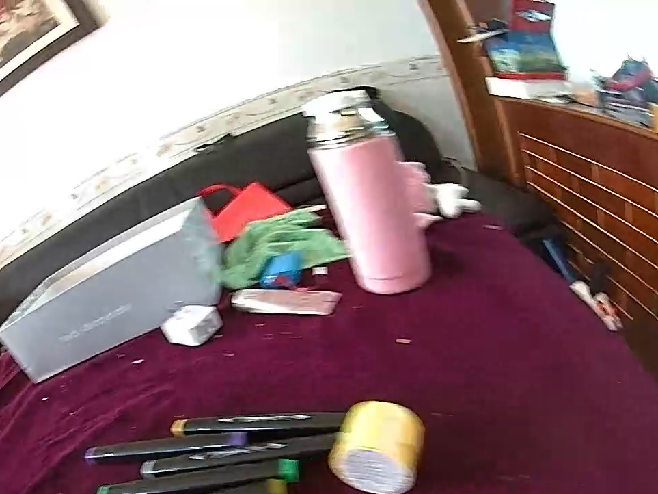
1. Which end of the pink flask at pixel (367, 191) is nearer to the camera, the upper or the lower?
the upper end
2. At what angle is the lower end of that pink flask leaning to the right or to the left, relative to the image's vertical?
18 degrees to the right
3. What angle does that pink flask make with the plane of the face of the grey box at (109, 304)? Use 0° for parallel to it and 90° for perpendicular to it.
3 degrees
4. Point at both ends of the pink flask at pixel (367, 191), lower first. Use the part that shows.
(396, 294) and (330, 93)
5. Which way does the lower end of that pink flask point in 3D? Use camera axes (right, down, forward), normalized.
(0.29, 0.90, 0.33)
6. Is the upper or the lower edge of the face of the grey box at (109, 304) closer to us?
the upper edge
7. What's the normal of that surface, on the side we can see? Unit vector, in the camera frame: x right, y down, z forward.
(0.14, 0.35, -0.93)
